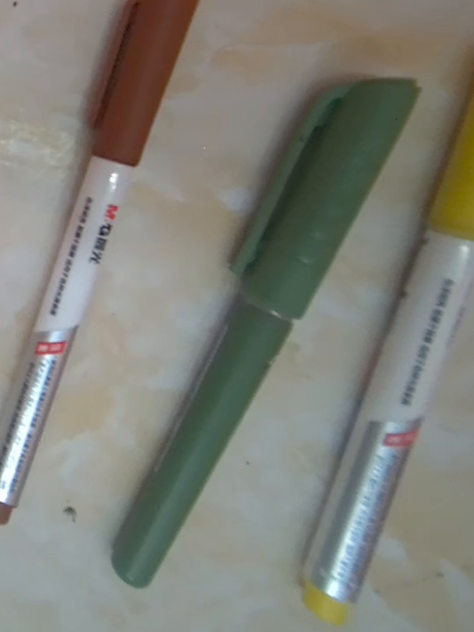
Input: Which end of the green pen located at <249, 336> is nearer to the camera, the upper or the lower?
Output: upper
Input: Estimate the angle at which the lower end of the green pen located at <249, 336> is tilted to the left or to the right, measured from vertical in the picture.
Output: 26° left
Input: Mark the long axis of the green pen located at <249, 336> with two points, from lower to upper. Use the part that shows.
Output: <128, 584> and <376, 72>
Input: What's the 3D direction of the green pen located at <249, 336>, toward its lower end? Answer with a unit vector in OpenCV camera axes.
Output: [-0.42, 0.90, 0.15]
